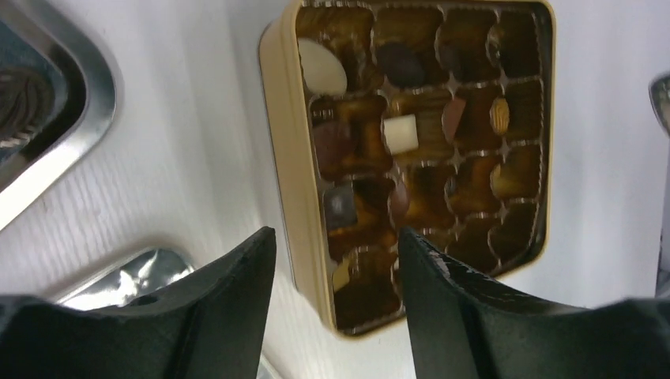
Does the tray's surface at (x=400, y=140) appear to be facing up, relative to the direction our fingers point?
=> Yes
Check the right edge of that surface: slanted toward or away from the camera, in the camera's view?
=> Away from the camera
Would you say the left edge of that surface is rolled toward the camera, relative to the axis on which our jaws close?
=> Yes
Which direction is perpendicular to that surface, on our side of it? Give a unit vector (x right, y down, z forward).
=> [0.36, 0.15, -0.92]
